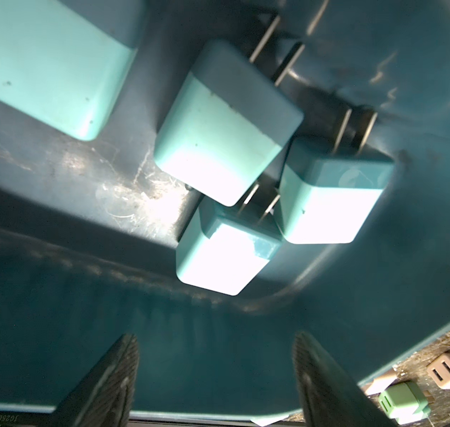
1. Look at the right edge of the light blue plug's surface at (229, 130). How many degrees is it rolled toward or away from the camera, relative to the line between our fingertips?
7 degrees away
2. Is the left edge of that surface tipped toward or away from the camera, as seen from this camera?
Toward
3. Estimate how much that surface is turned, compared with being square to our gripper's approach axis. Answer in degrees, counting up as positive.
-9
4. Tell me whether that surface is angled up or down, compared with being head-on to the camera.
Down
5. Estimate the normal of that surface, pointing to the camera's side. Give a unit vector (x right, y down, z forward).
x=0.16, y=0.59, z=-0.79
